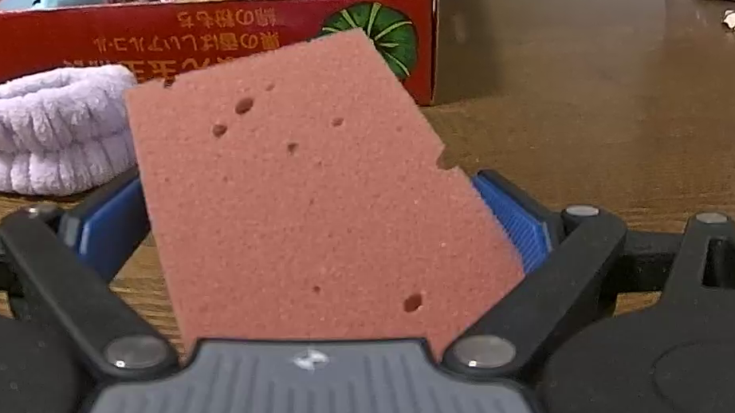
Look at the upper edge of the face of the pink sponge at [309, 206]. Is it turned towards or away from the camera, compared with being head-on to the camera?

Away from the camera

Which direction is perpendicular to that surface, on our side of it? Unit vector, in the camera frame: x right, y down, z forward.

[0.07, -0.57, -0.82]

